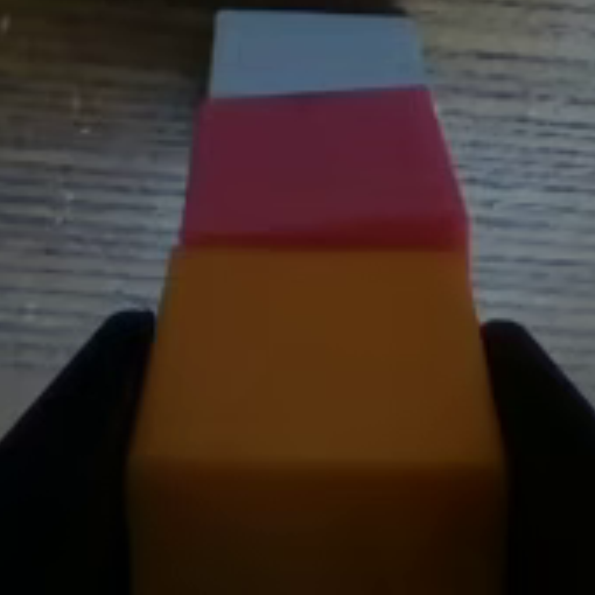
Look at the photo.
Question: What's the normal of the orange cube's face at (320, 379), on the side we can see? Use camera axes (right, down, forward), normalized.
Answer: x=-0.01, y=-0.78, z=-0.63

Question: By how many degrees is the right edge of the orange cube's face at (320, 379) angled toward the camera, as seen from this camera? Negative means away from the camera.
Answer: 0

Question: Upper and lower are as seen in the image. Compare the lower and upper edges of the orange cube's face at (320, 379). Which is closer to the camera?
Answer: lower

